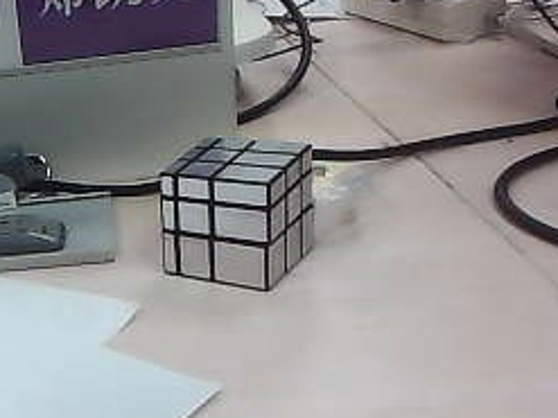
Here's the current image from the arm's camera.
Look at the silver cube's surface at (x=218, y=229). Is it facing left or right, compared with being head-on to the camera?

Left.

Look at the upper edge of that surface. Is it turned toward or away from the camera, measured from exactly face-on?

Toward the camera.

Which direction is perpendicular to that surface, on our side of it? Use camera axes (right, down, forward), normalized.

x=-0.36, y=0.36, z=-0.86

